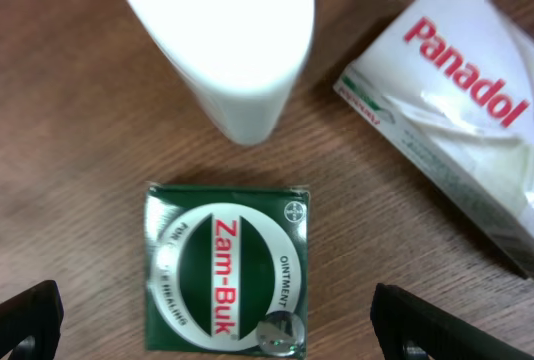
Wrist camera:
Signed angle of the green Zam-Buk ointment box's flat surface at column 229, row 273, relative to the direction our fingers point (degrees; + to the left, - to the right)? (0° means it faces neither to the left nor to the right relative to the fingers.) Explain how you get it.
Normal (right, down, forward): [0.06, 0.02, -1.00]
Fingers: [-0.11, -0.42, 0.90]
Result: 4
